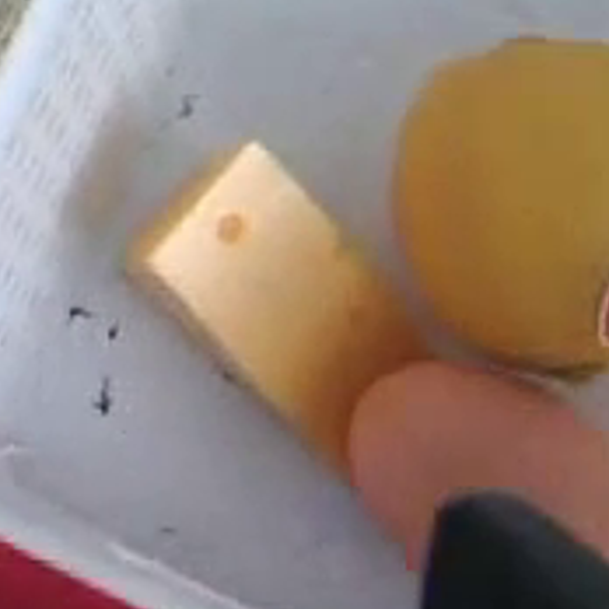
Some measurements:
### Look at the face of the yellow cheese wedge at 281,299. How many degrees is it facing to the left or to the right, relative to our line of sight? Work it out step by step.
Normal (right, down, forward): [0.47, 0.15, -0.87]
Result: 28° right

